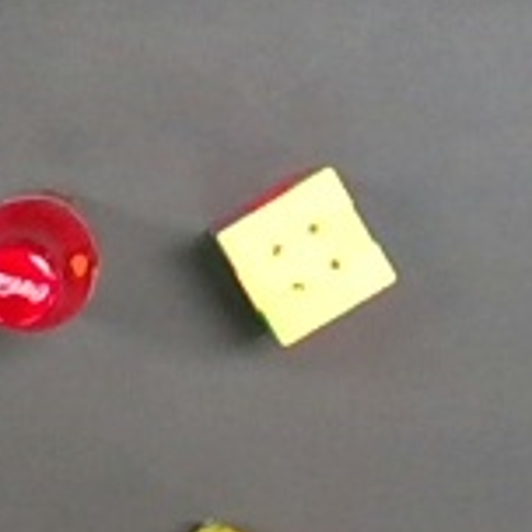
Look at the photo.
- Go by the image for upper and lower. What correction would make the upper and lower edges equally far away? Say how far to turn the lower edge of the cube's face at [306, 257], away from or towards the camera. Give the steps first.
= Normal (right, down, forward): [0.12, 0.06, -0.99]
Result: turn it 3 degrees towards the camera
